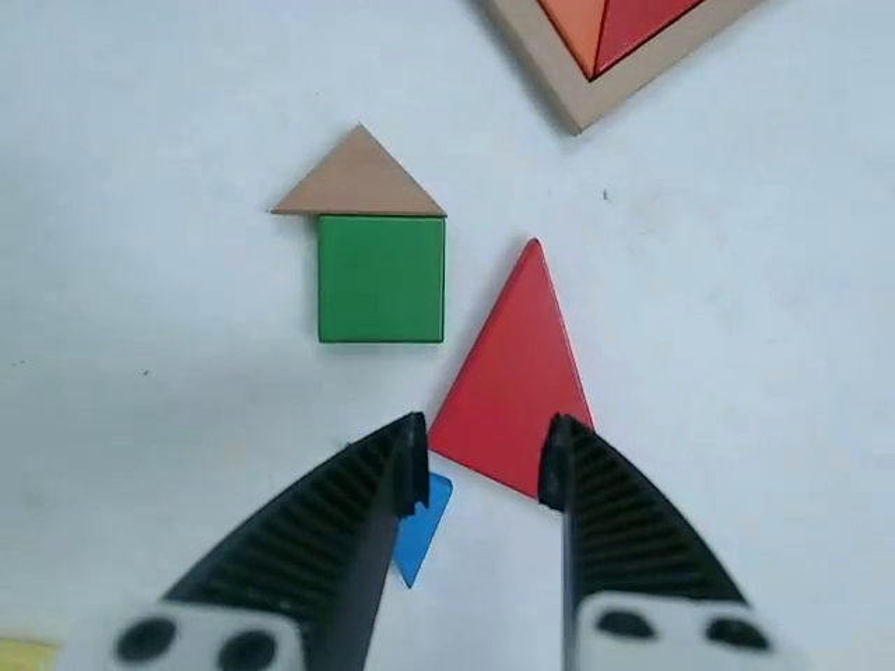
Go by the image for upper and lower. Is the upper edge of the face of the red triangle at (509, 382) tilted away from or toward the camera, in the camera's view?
Toward the camera.

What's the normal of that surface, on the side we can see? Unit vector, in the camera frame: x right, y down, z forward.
[0.05, 0.11, -0.99]

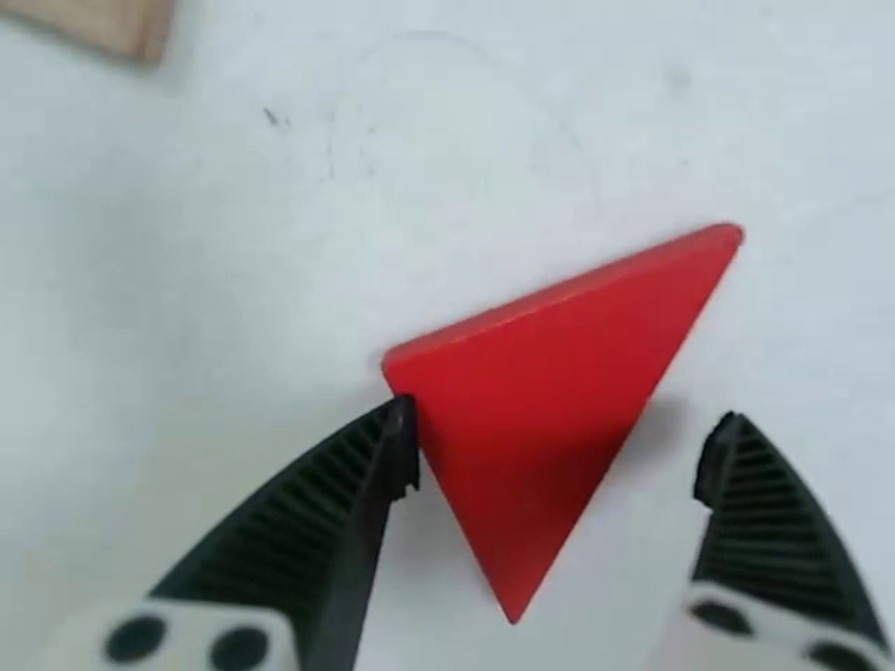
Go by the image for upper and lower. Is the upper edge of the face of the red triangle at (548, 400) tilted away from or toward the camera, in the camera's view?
Toward the camera.

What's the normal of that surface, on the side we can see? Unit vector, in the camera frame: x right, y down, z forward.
[0.04, 0.40, -0.91]

